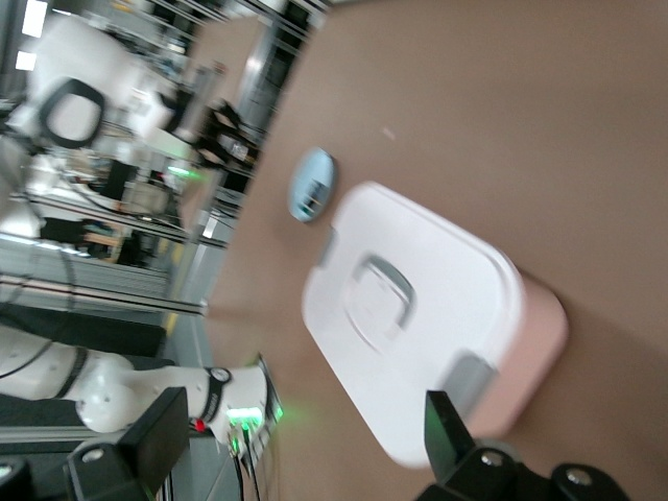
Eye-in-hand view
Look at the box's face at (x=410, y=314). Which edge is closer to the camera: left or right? right
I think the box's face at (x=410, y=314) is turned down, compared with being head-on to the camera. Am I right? no
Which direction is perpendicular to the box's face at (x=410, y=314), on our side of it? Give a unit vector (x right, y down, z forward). (-0.82, -0.23, -0.53)
